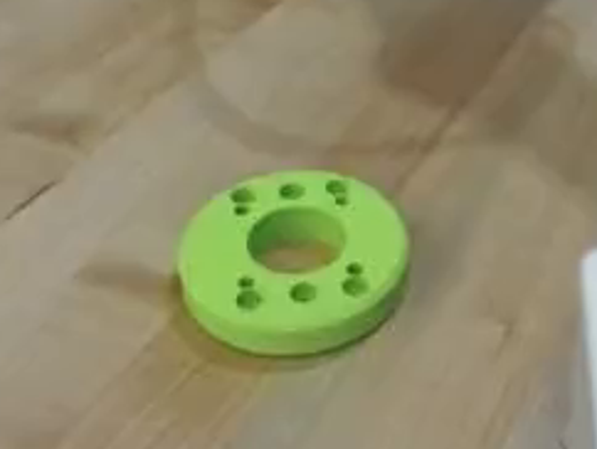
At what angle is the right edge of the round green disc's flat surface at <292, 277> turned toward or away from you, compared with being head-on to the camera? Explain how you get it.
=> Normal (right, down, forward): x=-0.05, y=-0.71, z=-0.70
Result: 4 deg toward me
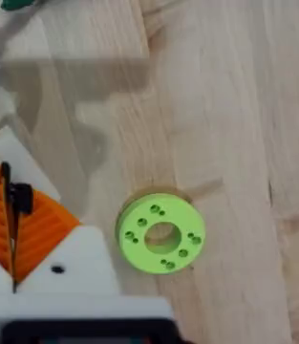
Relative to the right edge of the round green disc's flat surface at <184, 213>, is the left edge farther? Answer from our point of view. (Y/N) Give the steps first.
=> Normal (right, down, forward): x=0.29, y=0.26, z=-0.92
Result: N
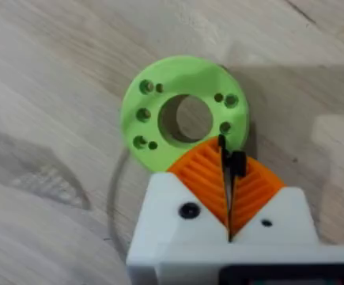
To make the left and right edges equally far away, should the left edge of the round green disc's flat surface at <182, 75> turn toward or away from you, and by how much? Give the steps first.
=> Normal (right, down, forward): x=-0.15, y=0.22, z=-0.96
Result: turn it 6 deg toward me
